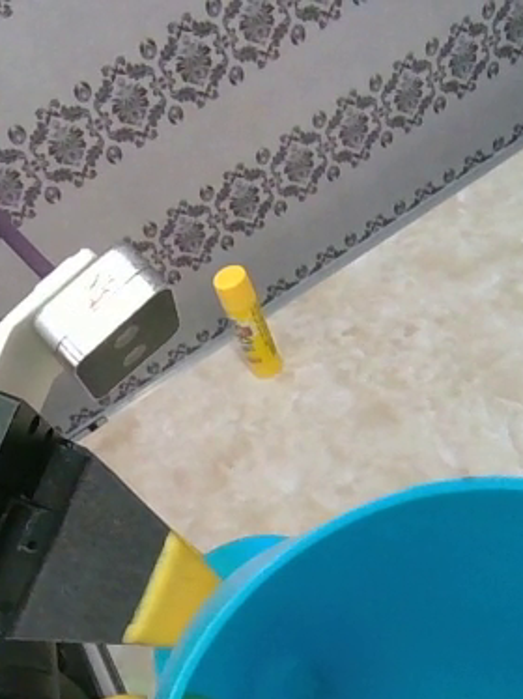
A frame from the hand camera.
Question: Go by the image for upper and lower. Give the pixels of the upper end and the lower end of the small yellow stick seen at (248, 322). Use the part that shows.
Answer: (225, 267) and (270, 377)

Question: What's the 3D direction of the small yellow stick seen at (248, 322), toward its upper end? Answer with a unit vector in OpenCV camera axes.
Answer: [-0.28, -0.68, -0.68]

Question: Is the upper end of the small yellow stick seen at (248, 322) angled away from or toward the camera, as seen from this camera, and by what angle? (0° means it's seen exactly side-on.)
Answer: Toward the camera by 41 degrees.

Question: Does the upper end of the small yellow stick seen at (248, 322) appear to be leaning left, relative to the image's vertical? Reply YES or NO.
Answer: YES

